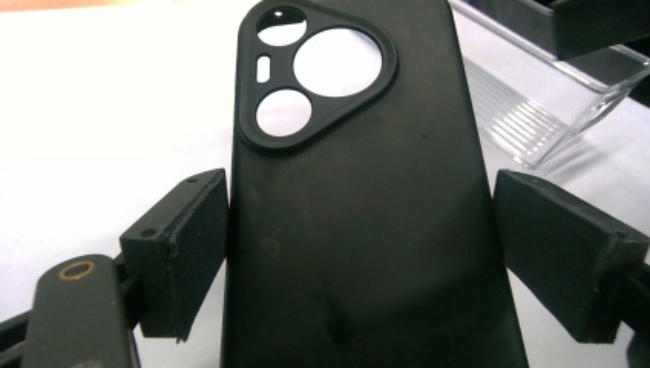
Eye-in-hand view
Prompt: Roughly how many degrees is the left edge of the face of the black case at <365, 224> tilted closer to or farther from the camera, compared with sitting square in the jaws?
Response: 5° farther from the camera

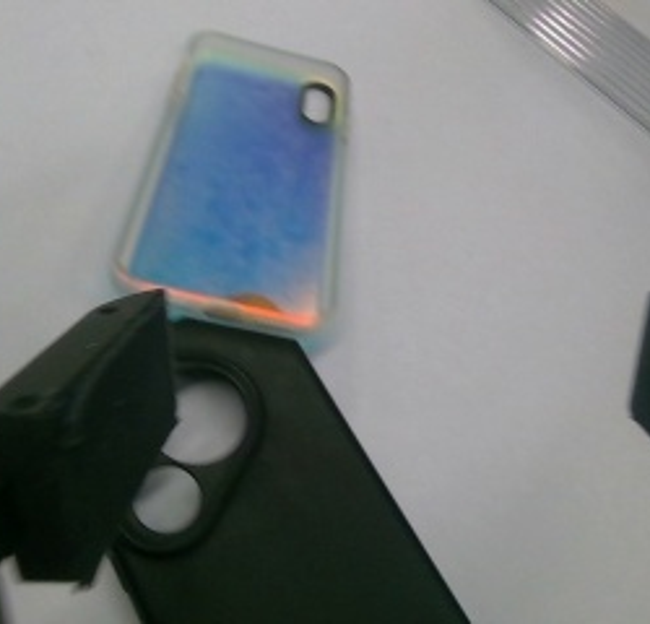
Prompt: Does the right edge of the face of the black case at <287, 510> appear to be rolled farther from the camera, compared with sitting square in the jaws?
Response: yes

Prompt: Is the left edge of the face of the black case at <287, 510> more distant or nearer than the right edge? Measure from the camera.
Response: nearer

